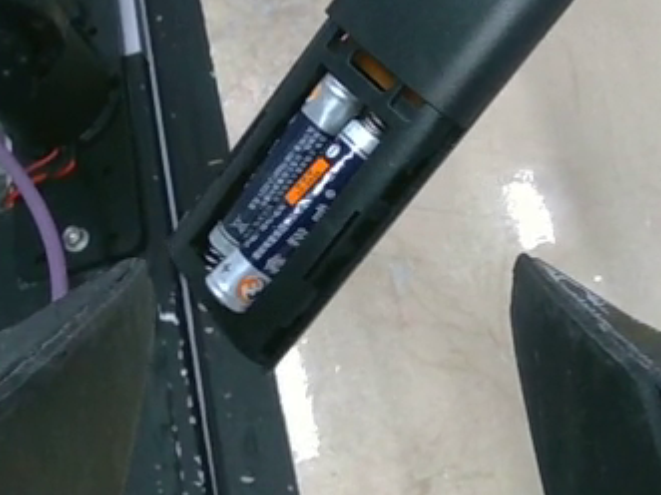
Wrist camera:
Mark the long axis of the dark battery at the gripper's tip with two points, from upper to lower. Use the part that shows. column 373, row 120 and column 222, row 303
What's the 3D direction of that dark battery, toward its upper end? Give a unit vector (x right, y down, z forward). [0.62, -0.73, -0.30]
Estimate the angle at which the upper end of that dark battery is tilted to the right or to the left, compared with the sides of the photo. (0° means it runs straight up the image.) to the right by 40 degrees
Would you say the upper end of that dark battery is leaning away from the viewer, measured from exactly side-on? no
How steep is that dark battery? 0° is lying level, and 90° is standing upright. 25 degrees
